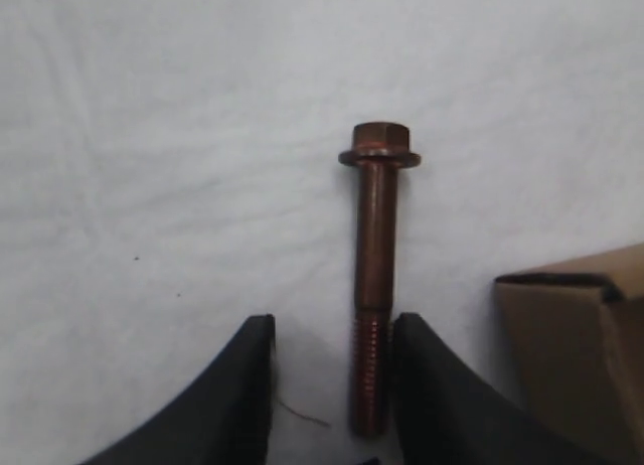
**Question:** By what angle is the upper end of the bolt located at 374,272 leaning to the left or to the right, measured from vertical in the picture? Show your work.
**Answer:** Ends: upper 379,122; lower 369,438
Result: Right by 2°

